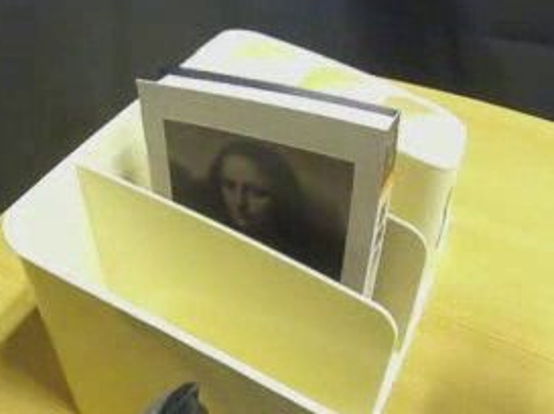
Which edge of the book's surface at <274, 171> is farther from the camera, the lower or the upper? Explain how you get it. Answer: Normal (right, down, forward): [-0.49, 0.43, -0.76]
Result: The lower edge
